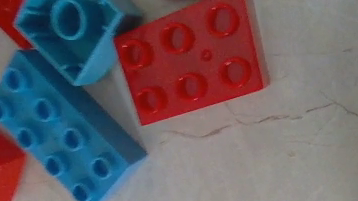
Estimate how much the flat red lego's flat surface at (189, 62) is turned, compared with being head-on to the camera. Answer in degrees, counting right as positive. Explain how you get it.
Normal (right, down, forward): x=-0.32, y=0.10, z=-0.94
Result: -17
